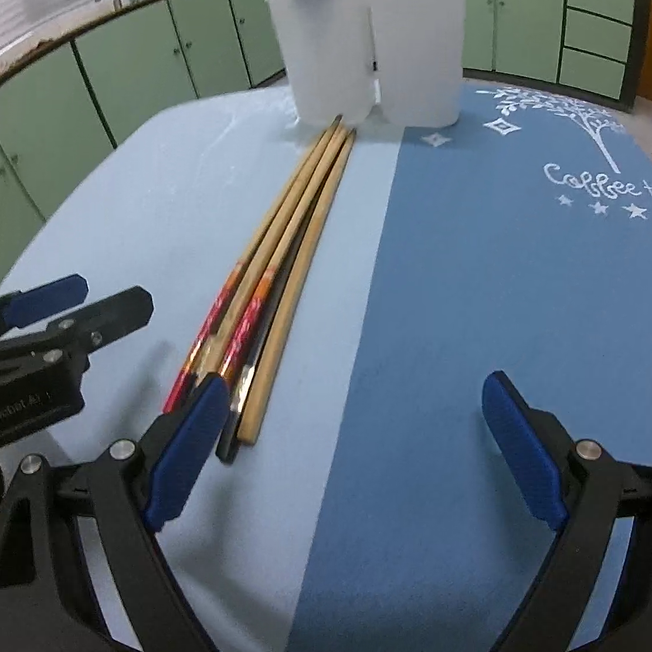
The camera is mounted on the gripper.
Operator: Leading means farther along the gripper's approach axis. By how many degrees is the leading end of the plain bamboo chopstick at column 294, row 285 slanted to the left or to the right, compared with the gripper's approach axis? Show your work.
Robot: Ends: upper column 353, row 130; lower column 244, row 443
Axis, lower to upper (right, down, forward): (0.22, -0.84, 0.50)
Fingers: (0.07, -0.37, 0.93)
Result: to the right by 12°
